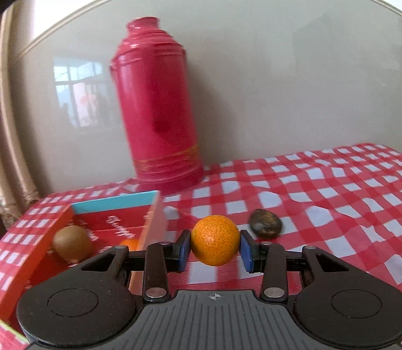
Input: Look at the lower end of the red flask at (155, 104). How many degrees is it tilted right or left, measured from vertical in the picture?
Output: right by 10 degrees
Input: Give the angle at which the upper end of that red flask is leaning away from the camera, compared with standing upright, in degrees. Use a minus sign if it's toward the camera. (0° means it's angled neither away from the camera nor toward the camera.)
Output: -2
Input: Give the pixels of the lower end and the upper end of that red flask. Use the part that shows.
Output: (173, 193) and (143, 17)
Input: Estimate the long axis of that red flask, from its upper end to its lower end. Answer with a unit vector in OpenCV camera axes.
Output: [0.14, 0.90, 0.41]
